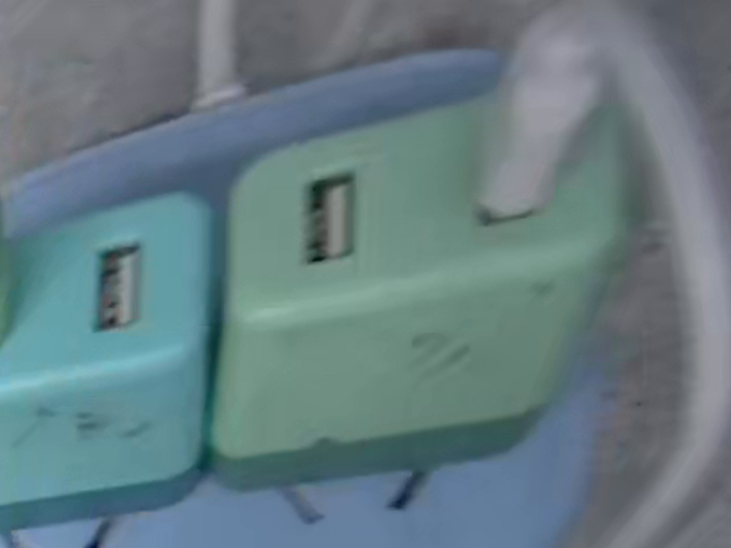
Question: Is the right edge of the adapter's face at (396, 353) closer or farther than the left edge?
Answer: farther

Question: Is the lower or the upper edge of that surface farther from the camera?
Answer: the lower edge

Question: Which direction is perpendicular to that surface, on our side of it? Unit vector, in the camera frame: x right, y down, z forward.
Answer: (0.10, 0.81, -0.58)

